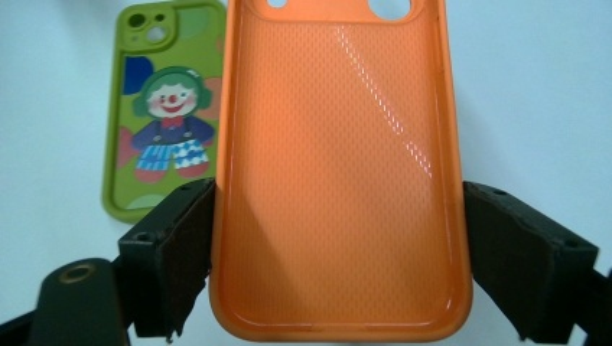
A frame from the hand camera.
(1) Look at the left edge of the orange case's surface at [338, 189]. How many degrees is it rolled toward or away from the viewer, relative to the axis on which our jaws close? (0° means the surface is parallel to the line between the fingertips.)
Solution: 0 deg
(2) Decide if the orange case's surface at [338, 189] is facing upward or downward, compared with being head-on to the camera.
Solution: up
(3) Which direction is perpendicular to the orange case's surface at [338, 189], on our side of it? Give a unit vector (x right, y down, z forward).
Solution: x=0.02, y=-0.23, z=-0.97
